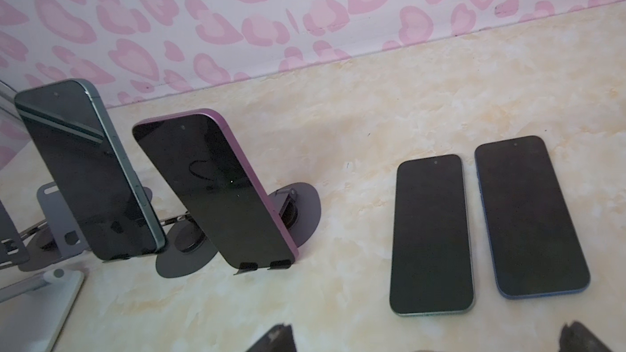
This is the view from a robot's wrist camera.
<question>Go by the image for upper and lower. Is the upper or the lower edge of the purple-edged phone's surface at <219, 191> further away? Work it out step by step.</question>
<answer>Normal (right, down, forward): (-0.34, 0.57, -0.75)
Result: Lower.</answer>
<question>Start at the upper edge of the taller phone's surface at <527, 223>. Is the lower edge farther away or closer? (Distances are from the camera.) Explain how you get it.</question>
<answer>Normal (right, down, forward): (-0.47, -0.56, -0.68)
Result: Closer.</answer>
